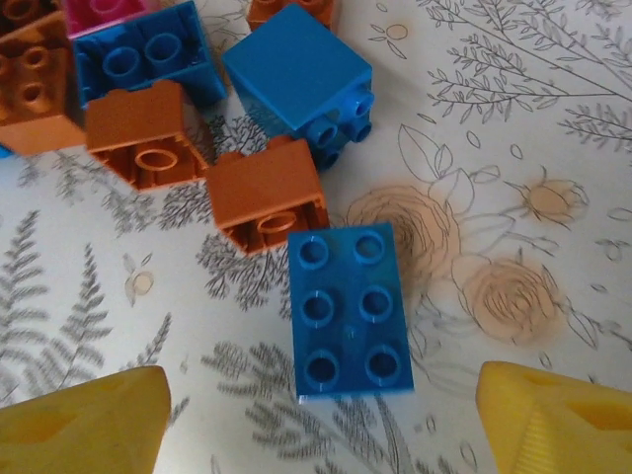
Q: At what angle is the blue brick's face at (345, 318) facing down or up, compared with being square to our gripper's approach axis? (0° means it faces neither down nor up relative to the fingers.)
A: up by 43°
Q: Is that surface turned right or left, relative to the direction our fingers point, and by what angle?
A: left by 7°
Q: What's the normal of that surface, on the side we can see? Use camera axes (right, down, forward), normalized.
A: (-0.10, -0.31, -0.95)
